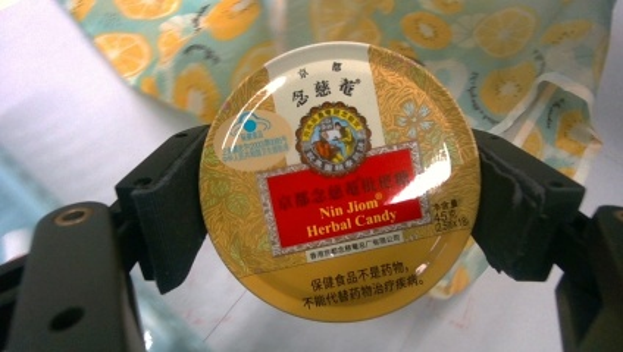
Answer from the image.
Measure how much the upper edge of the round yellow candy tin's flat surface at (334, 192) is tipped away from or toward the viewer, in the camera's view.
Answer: Toward by 7°
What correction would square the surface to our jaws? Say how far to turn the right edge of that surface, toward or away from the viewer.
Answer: Turn it toward the viewer by 1°
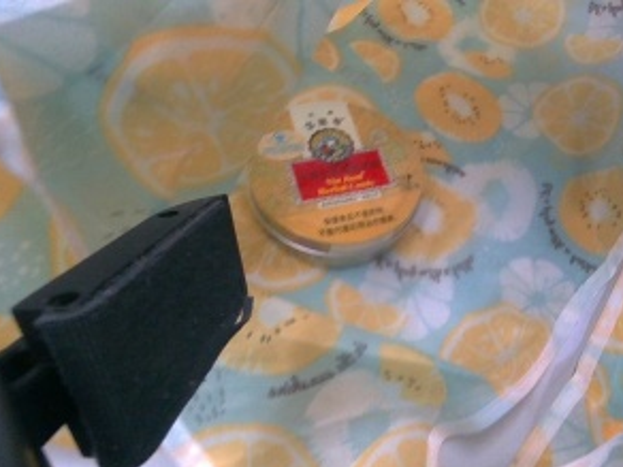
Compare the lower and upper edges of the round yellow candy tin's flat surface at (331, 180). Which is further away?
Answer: Upper
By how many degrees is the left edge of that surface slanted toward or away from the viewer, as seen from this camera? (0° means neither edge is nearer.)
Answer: Toward by 3°
